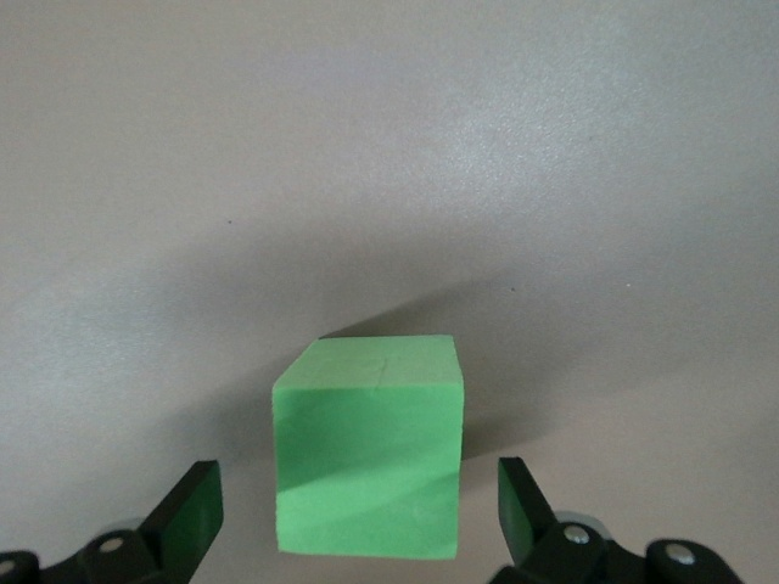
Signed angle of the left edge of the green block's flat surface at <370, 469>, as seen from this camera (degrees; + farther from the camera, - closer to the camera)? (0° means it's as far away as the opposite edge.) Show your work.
Normal (right, down, forward): [-0.08, 0.16, -0.98]
Result: 7
